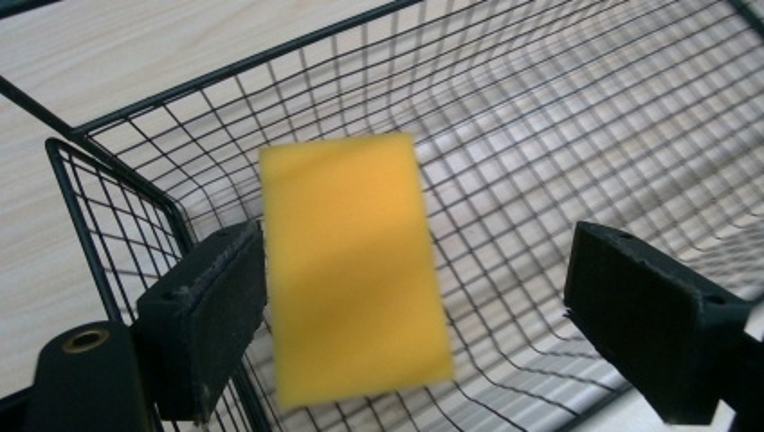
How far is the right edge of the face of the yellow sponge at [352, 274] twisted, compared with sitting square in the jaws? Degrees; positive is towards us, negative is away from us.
-3
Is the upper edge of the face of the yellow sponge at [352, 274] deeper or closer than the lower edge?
deeper
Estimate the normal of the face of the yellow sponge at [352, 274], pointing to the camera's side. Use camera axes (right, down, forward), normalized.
(0.05, -0.29, -0.96)
